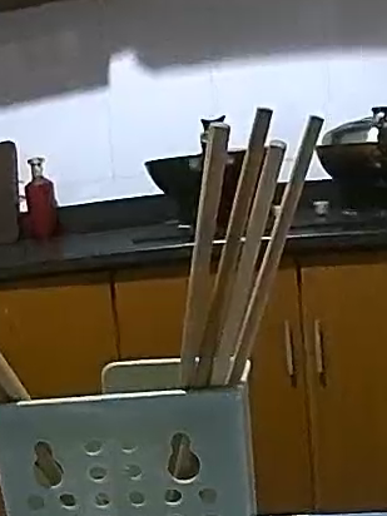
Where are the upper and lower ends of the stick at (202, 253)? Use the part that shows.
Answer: (219, 122) and (188, 385)
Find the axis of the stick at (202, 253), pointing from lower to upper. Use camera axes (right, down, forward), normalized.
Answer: (0.10, -0.92, -0.38)
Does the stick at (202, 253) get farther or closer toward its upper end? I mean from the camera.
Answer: closer
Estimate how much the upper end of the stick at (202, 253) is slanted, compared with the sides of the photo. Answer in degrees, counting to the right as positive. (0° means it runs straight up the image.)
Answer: 7
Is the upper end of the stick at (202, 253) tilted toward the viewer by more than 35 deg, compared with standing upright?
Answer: no
